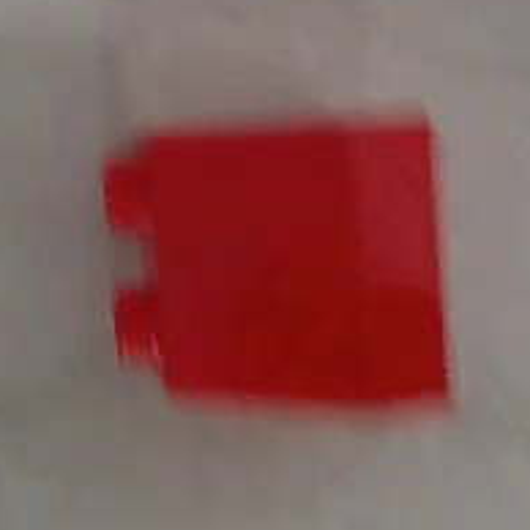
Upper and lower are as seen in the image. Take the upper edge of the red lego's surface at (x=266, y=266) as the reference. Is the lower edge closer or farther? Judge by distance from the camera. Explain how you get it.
Normal (right, down, forward): [-0.42, 0.17, -0.89]
Result: Farther.

